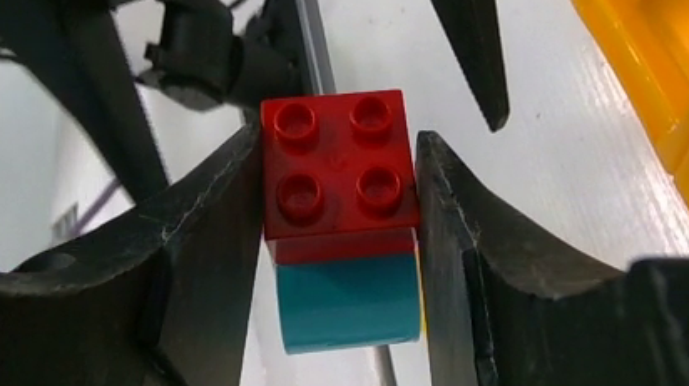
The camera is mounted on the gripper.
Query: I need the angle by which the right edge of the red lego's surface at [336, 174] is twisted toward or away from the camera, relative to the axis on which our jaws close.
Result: 0°
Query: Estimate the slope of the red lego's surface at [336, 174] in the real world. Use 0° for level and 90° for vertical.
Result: 47°
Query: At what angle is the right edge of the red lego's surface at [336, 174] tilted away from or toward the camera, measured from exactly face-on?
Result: toward the camera by 3°
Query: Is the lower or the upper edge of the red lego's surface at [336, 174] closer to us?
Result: the lower edge
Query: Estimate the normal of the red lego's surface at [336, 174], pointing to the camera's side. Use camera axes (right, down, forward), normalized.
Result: [-0.04, -0.41, -0.91]
